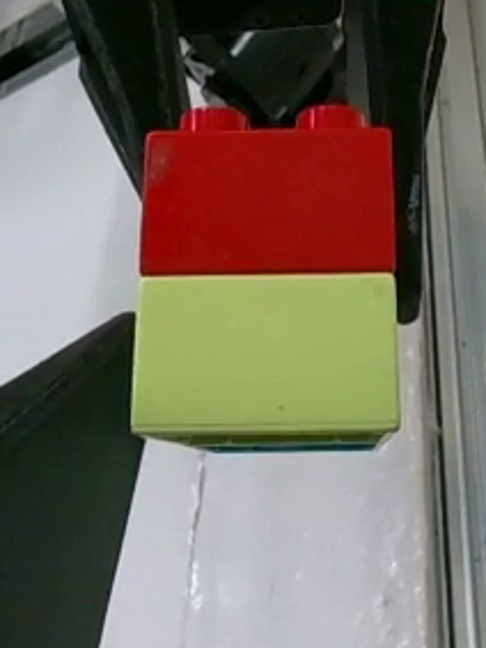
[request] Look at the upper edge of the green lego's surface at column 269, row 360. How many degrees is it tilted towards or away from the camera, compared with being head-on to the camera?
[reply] Away by 4 degrees
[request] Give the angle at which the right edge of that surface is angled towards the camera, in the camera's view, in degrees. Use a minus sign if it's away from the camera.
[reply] 4
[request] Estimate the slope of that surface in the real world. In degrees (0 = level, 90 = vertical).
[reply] 40 degrees
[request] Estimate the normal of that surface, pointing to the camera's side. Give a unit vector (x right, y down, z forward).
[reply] (-0.11, -0.12, -0.99)
